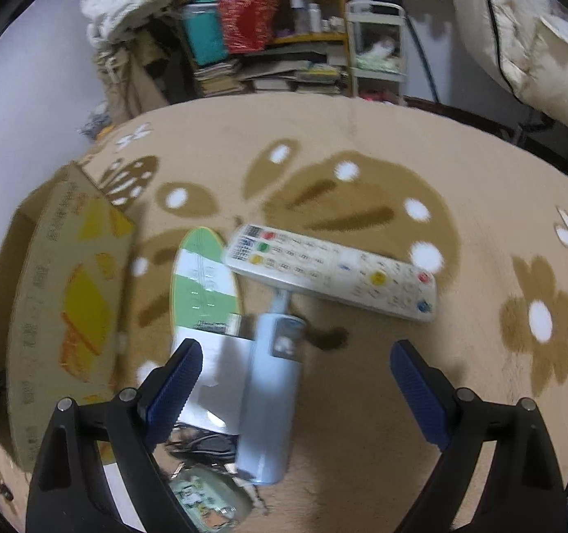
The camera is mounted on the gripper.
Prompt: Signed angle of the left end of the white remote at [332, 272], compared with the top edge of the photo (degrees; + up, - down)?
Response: 15

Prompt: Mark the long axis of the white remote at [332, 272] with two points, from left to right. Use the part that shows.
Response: [225, 245] and [438, 300]

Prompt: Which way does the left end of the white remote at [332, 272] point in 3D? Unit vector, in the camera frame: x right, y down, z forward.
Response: x=-0.94, y=-0.24, z=0.23

